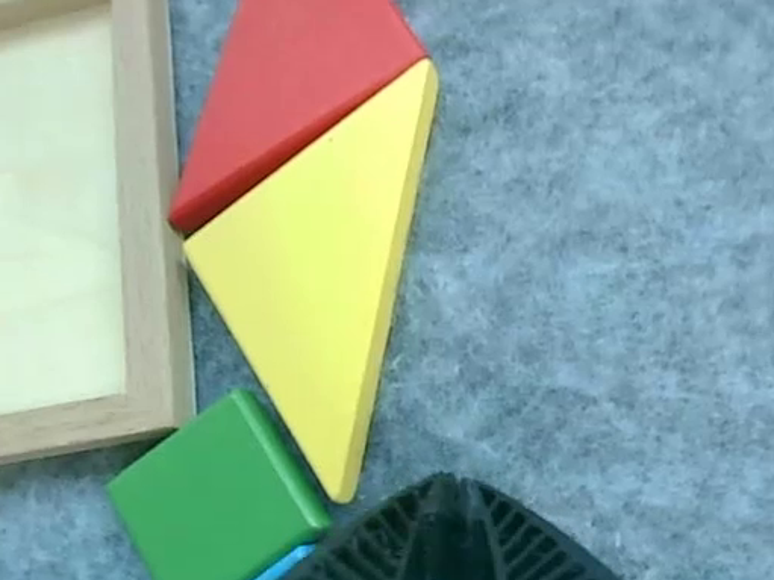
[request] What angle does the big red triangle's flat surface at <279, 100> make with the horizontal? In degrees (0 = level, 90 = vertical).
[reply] 2°
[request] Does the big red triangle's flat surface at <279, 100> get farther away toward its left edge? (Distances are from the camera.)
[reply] yes
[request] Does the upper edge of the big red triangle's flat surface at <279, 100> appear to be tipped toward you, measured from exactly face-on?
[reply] no
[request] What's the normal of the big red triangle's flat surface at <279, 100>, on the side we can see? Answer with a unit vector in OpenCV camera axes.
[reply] [-0.31, -0.28, -0.91]
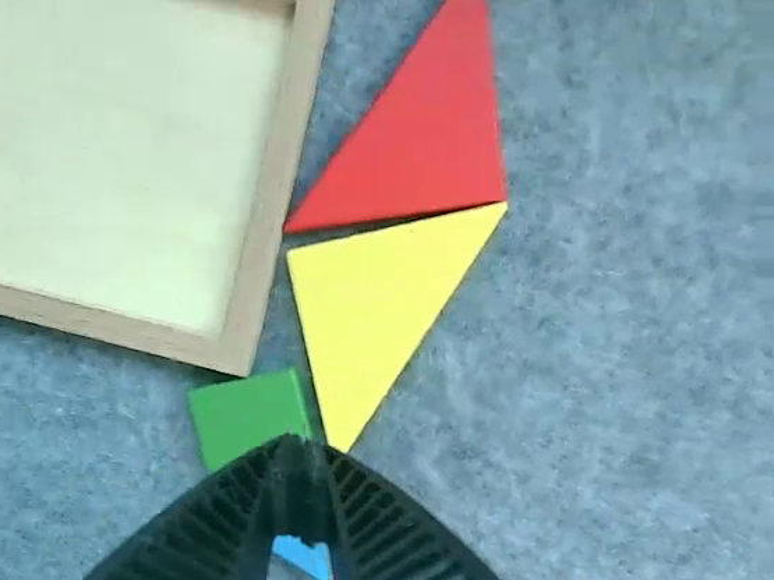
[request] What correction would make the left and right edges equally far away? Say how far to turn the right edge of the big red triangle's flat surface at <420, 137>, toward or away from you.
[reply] turn it 5° toward me
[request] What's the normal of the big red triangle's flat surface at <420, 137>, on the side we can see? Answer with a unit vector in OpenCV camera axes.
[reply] [0.04, 0.02, -1.00]
